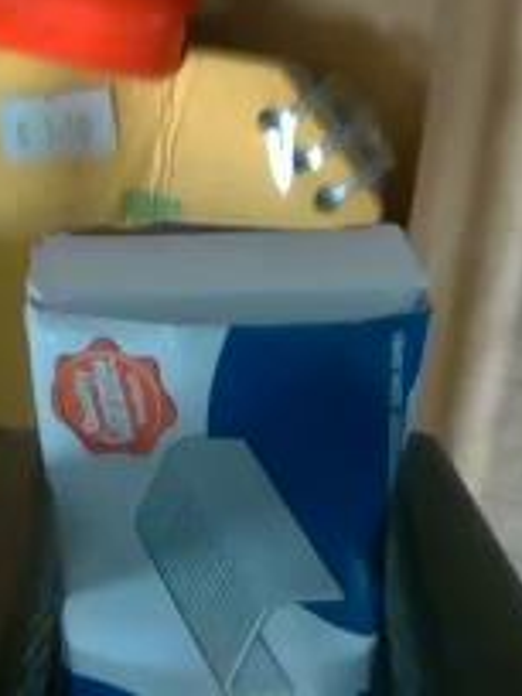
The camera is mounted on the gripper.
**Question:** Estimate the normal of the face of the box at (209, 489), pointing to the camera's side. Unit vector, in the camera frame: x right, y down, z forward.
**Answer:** (-0.03, 0.38, -0.92)

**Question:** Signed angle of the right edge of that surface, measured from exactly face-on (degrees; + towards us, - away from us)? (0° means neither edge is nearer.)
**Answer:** 5

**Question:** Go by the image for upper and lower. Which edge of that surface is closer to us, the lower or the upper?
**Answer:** Upper

